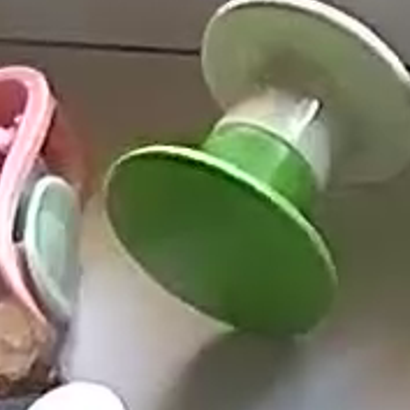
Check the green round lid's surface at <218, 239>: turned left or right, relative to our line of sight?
Left.
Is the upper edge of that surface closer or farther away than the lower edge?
Closer.
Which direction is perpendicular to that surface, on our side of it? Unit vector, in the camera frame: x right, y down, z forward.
x=-0.47, y=0.68, z=-0.56
